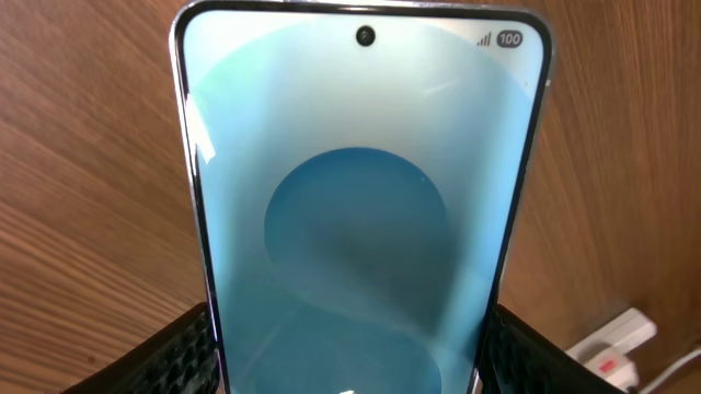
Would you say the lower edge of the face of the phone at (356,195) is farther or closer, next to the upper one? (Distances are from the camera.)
farther
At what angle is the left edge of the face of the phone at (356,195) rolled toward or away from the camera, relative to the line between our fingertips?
away from the camera by 1°
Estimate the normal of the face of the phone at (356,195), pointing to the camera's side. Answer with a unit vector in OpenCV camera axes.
(-0.01, 0.32, -0.95)
